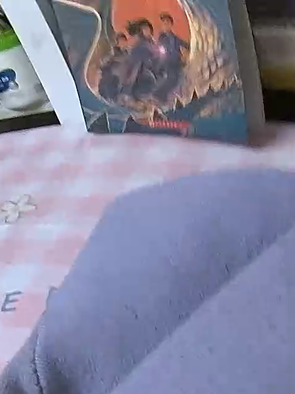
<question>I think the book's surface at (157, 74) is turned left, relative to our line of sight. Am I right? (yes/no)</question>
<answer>yes</answer>
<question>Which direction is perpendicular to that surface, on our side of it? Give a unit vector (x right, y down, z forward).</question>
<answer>(-0.54, 0.36, -0.76)</answer>
